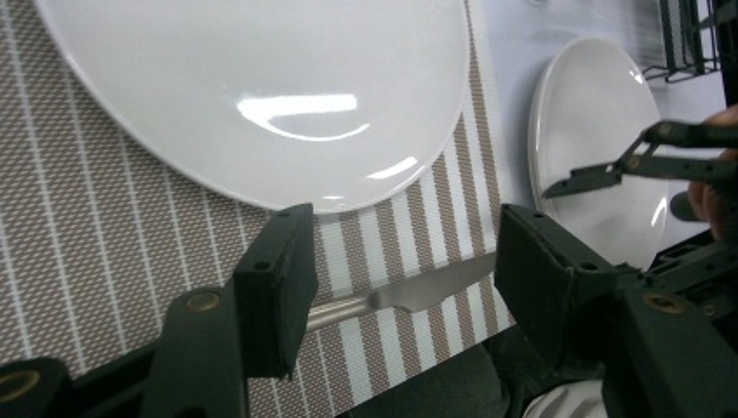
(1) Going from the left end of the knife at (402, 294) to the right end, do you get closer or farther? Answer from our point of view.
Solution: Farther
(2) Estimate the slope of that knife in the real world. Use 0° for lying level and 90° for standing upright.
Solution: 1 degree
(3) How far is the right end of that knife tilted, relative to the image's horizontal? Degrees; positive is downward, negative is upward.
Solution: -16
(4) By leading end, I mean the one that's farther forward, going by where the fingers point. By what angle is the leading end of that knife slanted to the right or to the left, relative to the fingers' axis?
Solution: Right by 56 degrees
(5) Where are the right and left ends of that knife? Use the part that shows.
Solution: (500, 266) and (305, 321)
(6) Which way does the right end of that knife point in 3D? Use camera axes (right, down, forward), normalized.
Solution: x=0.82, y=-0.09, z=0.56
